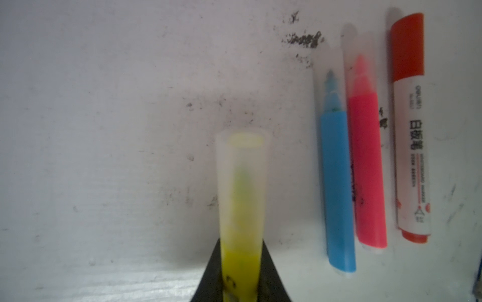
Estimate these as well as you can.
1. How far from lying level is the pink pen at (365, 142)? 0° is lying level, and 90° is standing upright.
2°
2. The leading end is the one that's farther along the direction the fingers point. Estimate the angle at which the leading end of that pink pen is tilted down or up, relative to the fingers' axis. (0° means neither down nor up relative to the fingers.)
up by 63°
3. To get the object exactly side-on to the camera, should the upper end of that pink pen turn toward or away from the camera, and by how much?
turn it away from the camera by 1°
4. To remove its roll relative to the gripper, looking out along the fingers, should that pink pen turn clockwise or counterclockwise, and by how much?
turn it clockwise by 5°
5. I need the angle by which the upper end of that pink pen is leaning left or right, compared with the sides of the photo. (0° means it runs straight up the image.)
left by 5°
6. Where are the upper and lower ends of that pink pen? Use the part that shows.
(356, 36) and (374, 252)
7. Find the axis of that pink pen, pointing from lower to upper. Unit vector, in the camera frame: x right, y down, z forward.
[-0.08, -1.00, 0.00]
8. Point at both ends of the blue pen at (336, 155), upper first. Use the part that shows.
(330, 45) and (342, 272)
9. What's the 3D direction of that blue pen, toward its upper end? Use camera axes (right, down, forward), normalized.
[-0.05, -1.00, -0.01]
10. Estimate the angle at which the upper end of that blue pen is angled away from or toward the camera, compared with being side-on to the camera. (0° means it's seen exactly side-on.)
toward the camera by 4°
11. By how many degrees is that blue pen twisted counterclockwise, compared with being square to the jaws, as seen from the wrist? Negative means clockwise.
3
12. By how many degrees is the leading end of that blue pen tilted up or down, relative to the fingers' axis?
up by 63°
